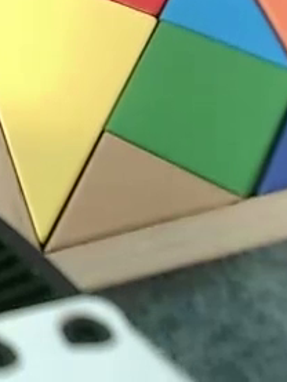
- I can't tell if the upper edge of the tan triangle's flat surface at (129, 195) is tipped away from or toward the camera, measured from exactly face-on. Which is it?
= Away.
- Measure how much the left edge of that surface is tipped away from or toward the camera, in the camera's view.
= Toward by 6°.
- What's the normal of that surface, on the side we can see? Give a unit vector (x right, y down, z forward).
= (0.12, -0.20, -0.97)
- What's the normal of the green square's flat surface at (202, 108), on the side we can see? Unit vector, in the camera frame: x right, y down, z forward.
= (0.13, -0.22, -0.97)
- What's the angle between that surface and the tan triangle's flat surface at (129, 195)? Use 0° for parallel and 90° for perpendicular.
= 1°.
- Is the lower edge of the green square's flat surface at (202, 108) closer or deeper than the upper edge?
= Closer.
